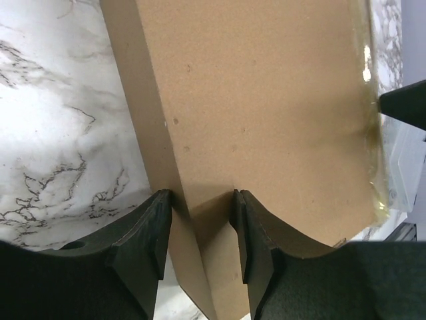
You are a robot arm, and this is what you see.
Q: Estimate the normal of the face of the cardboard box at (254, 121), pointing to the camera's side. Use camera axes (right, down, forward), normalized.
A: [0.55, 0.05, -0.84]
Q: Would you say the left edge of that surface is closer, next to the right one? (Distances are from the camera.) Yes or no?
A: yes
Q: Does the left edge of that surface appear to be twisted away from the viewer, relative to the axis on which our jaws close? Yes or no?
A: no
